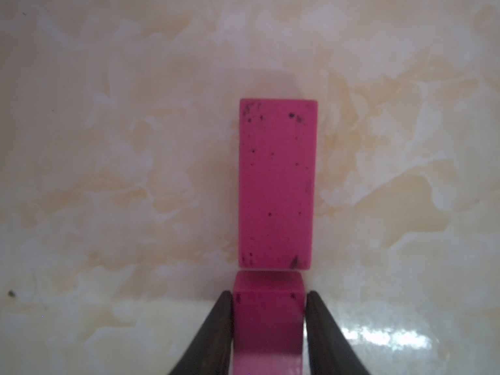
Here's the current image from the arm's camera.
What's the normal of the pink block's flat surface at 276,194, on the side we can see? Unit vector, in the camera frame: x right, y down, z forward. x=-0.08, y=0.13, z=-0.99
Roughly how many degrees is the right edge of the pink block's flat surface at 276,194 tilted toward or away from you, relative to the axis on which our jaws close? Away from me by 1°.
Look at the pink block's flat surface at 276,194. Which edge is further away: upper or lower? The lower edge.
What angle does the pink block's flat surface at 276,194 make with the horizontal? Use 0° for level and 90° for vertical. 1°.
